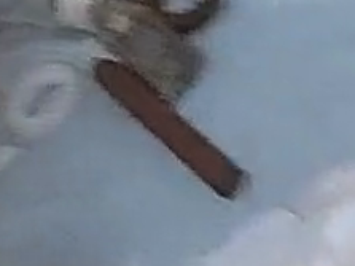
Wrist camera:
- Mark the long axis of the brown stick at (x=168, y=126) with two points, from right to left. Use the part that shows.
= (x=239, y=191) and (x=98, y=60)
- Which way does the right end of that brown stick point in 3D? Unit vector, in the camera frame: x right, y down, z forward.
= [0.52, 0.48, -0.70]
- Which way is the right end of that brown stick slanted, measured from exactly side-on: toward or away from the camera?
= Toward the camera.
